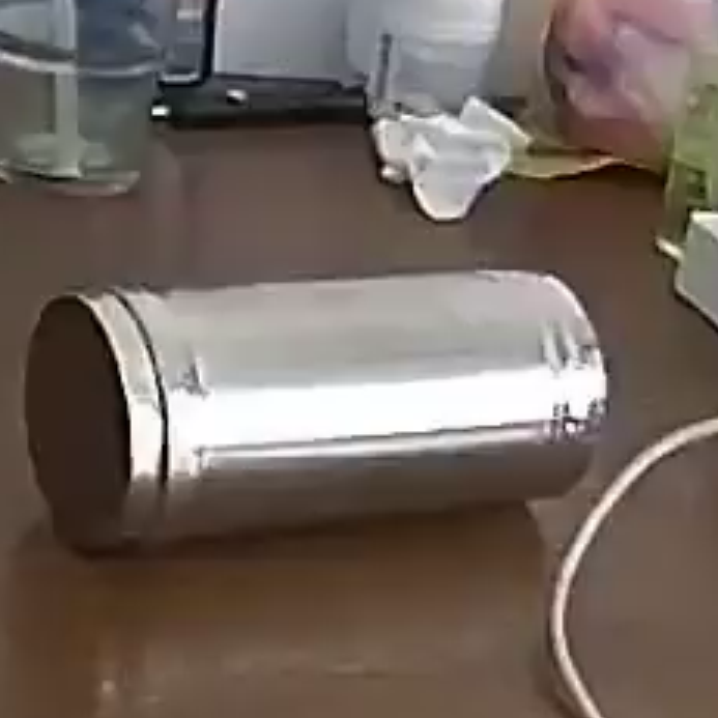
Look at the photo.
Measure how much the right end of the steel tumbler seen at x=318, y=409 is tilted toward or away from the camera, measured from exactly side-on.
Away by 32 deg.
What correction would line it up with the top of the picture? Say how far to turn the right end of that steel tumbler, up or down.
Turn it down by 5 deg.
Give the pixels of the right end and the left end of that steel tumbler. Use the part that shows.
x=610, y=383 and x=23, y=437
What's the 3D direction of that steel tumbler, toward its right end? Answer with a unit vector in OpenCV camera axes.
x=0.84, y=-0.08, z=0.54
